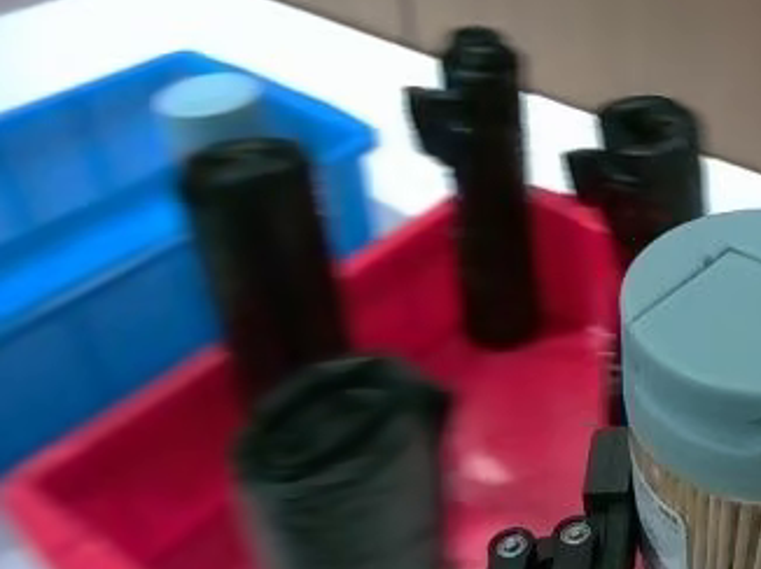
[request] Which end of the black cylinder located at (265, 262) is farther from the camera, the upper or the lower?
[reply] Lower.
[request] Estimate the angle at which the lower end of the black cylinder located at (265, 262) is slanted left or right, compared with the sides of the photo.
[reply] Right by 16 degrees.
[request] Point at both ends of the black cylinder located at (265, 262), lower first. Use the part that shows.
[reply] (299, 382) and (230, 140)
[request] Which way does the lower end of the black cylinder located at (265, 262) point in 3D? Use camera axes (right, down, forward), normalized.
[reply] x=0.18, y=0.81, z=0.56
